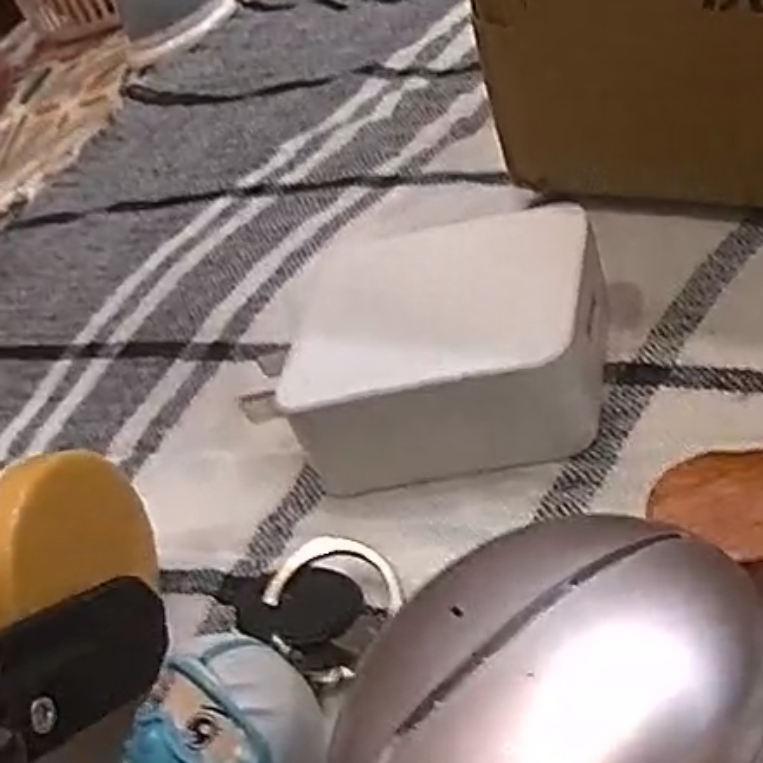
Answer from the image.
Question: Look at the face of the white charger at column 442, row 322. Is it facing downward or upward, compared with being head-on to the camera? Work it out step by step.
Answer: Normal (right, down, forward): x=-0.37, y=-0.70, z=-0.62
Result: up

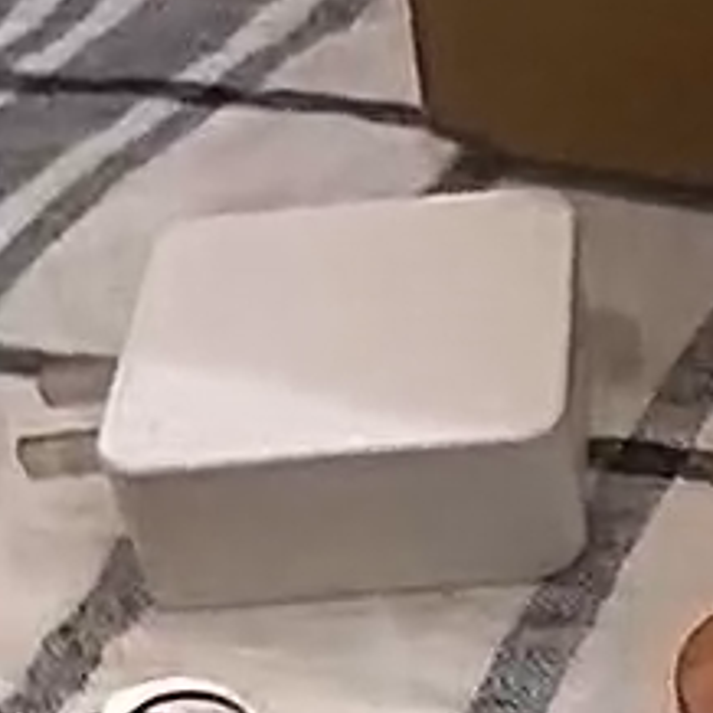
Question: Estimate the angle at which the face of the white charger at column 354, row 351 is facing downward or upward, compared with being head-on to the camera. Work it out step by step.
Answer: Normal (right, down, forward): x=-0.18, y=-0.73, z=-0.66
Result: up by 48°

